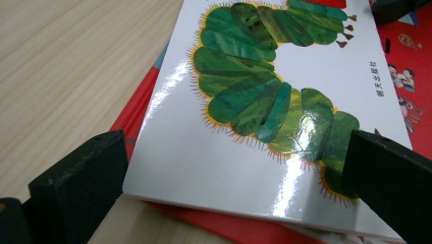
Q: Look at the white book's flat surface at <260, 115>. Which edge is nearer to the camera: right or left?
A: left
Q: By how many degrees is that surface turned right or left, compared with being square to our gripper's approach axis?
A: 6 degrees right
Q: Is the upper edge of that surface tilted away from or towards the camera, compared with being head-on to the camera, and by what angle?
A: 29 degrees away
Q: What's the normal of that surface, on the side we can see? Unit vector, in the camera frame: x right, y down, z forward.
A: [0.08, -0.44, -0.90]
